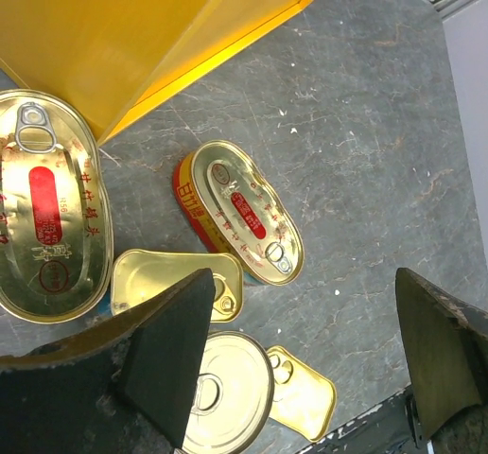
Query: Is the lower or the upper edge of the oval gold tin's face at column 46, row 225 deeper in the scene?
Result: Upper.
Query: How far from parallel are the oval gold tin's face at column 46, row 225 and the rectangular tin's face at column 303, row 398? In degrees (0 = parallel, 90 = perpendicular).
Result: 1 degree.
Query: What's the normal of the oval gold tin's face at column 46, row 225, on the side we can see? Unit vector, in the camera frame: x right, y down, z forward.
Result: (0.51, -0.16, -0.84)
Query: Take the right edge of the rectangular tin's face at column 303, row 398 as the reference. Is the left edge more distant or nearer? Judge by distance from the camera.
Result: Nearer.
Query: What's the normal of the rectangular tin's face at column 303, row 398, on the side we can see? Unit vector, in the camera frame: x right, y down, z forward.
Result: (0.53, -0.15, -0.84)
